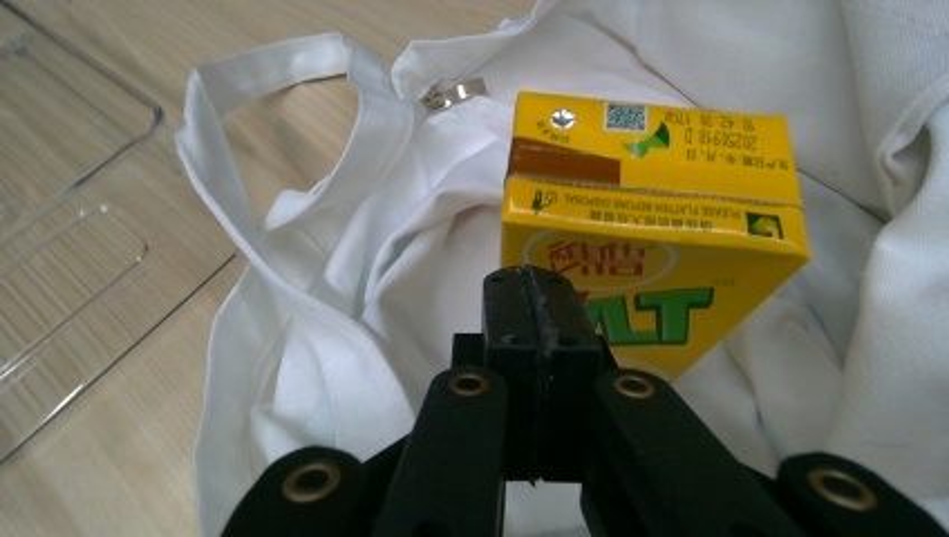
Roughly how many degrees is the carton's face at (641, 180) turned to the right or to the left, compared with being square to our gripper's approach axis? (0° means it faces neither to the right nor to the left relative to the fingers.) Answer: Left by 5°
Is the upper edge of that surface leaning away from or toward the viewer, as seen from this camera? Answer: Away
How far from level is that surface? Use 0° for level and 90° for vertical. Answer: 4°
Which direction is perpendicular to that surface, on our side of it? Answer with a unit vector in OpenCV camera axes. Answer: (-0.06, -0.43, -0.90)
